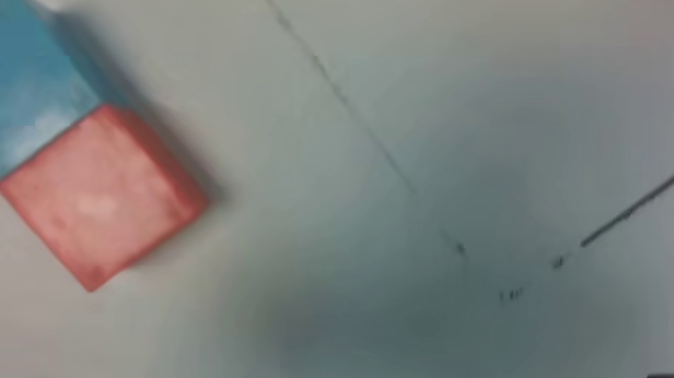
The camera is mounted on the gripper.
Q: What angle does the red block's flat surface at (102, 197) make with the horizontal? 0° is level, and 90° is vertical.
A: 4°
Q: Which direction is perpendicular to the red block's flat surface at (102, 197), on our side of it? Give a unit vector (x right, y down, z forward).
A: x=0.13, y=0.05, z=-0.99
